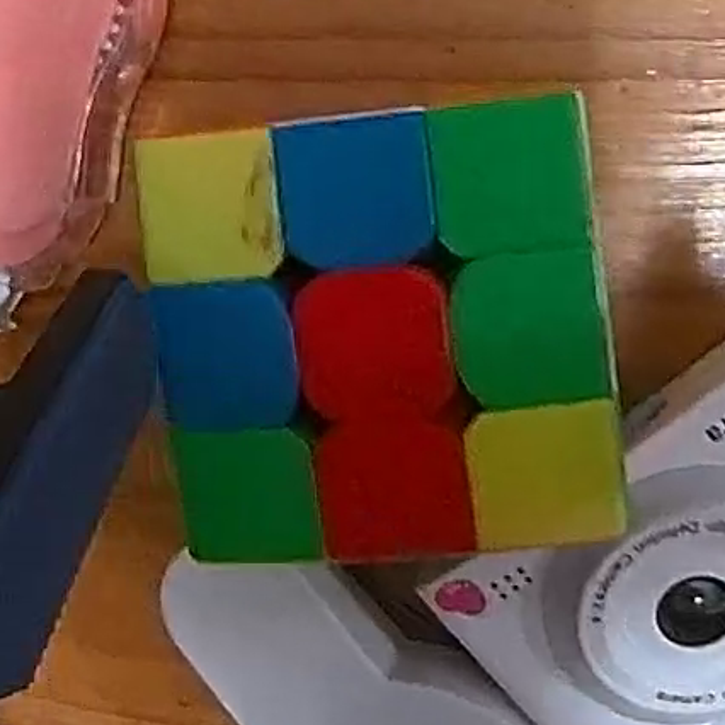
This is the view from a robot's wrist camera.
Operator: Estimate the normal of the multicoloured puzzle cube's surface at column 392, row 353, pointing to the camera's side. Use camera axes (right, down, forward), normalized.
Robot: (-0.18, 0.20, -0.96)
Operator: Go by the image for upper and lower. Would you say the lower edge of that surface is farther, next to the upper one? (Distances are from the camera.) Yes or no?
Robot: Yes
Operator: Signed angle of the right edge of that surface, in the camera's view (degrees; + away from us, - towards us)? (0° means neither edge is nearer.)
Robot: -9
